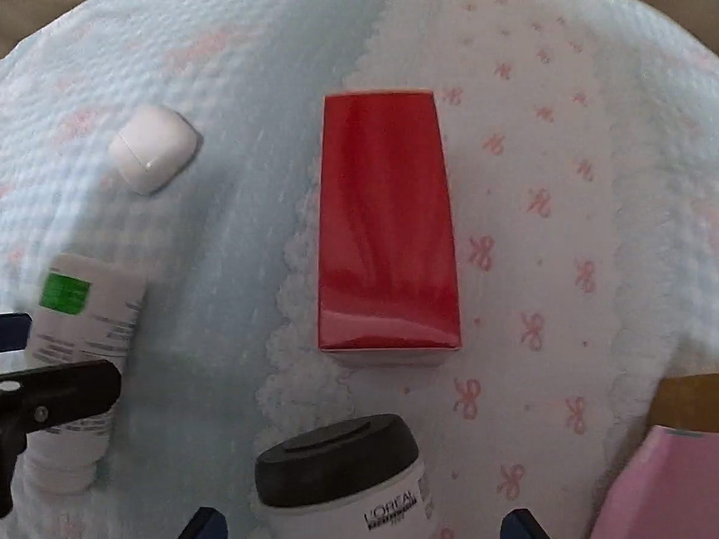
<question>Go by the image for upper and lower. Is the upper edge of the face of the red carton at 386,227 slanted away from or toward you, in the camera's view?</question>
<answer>Away.</answer>
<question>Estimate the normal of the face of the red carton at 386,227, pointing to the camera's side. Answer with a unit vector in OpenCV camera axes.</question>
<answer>(-0.04, -0.34, -0.94)</answer>
